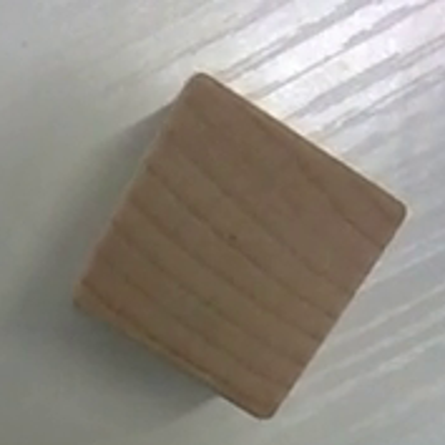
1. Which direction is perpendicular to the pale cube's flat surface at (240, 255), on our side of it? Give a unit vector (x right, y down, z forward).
x=0.10, y=0.03, z=-0.99
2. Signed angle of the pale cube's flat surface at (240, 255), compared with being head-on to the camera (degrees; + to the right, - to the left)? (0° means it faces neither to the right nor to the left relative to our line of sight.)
7
